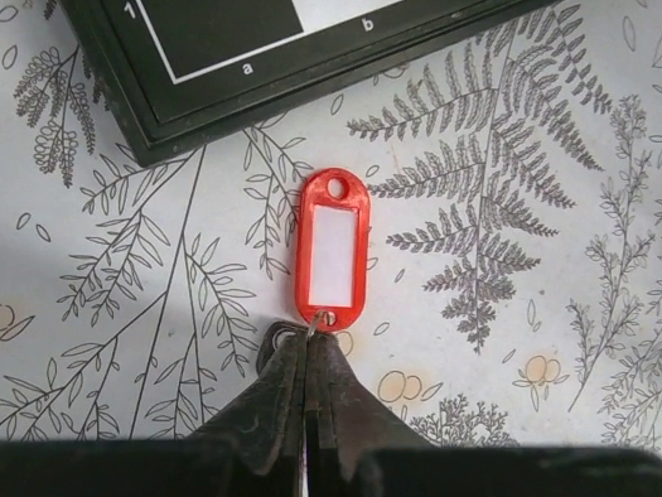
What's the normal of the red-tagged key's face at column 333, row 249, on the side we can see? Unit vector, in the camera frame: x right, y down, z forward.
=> x=0.32, y=0.02, z=-0.95
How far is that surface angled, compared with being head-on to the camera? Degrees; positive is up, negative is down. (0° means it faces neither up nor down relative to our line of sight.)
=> -1
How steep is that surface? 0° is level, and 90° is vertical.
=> 3°
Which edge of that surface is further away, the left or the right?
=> right
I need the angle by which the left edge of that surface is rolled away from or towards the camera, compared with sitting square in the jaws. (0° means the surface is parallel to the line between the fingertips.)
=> 18° towards
